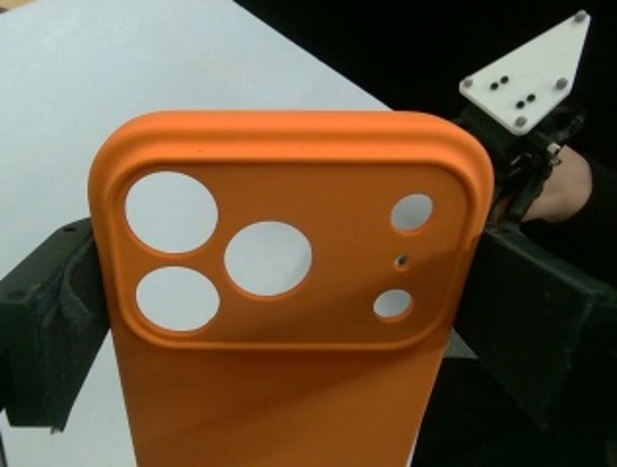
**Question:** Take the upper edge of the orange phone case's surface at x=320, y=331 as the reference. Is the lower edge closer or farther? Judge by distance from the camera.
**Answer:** farther

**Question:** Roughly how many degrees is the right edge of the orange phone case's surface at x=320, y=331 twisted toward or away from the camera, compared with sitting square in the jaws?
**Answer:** toward the camera by 2 deg

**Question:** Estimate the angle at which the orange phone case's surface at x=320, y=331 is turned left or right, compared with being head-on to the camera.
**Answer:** right by 10 deg

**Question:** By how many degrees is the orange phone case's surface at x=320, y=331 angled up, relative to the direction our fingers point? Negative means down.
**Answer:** -8

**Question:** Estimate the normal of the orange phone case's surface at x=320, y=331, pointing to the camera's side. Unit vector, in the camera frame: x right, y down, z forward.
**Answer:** x=0.13, y=0.43, z=-0.89

